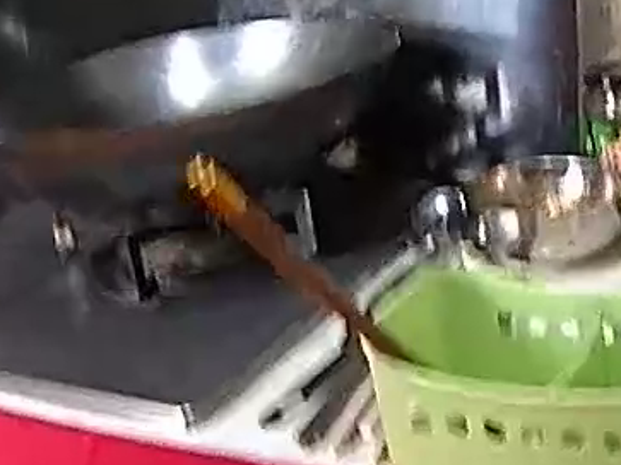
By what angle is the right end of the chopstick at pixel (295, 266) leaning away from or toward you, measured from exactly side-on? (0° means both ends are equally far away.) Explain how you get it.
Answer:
Ends: right (408, 365); left (186, 164)
Axis, left to right (right, down, forward): [0.62, 0.57, 0.55]
Result: away by 34 deg
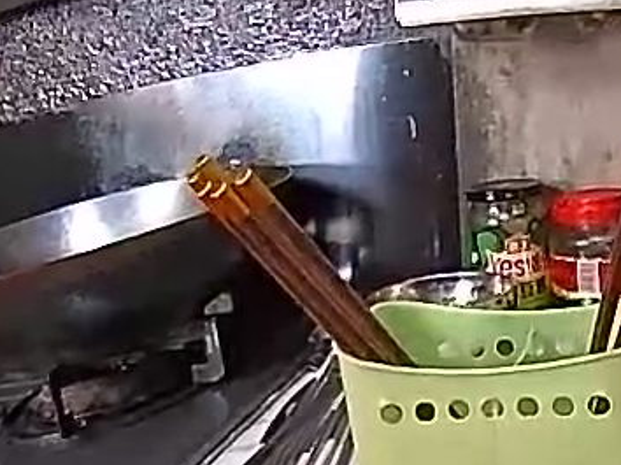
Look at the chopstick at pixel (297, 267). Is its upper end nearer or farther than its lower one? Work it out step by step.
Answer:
Ends: upper (201, 157); lower (396, 377)
Axis, lower to upper (right, down, forward): [-0.59, -0.68, -0.44]
Result: nearer
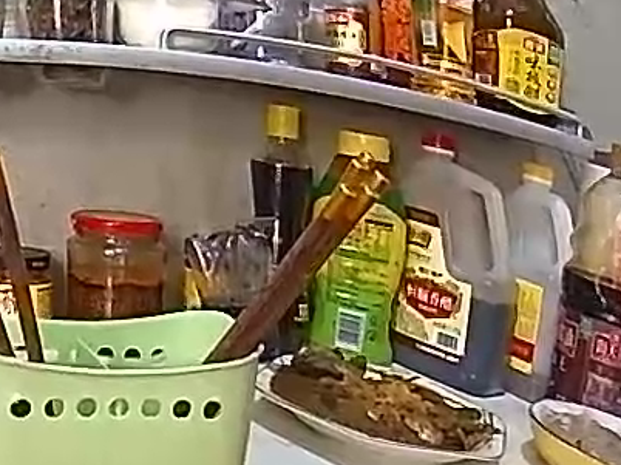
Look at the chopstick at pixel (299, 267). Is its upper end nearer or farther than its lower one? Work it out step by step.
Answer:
Ends: upper (377, 163); lower (218, 372)
Axis, lower to upper (right, down, forward): [0.58, -0.75, -0.33]
Result: nearer
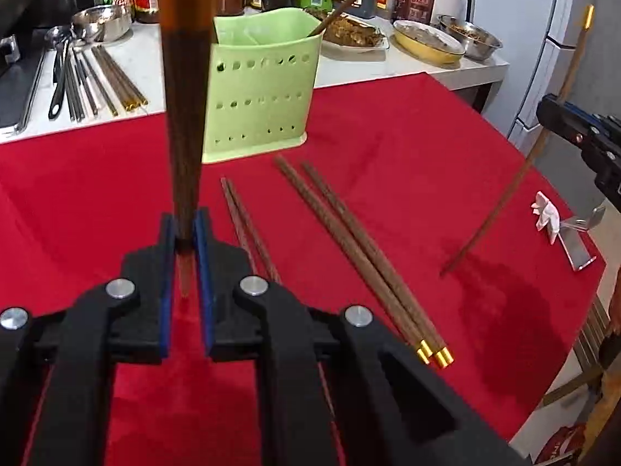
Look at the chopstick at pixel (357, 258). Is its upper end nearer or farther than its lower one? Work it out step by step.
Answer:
Ends: upper (276, 156); lower (430, 361)
Axis, lower to upper (right, down, forward): [-0.55, -0.73, 0.40]
Result: farther
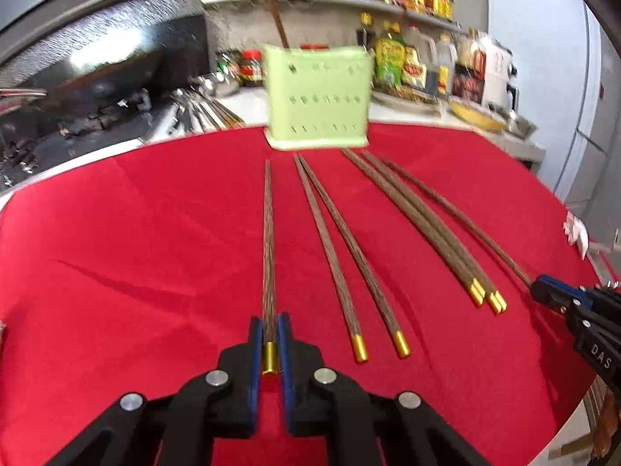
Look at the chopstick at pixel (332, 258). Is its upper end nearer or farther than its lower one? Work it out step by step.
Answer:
Ends: upper (294, 155); lower (363, 362)
Axis, lower to upper (right, down, forward): [-0.19, -0.65, 0.74]
Result: farther
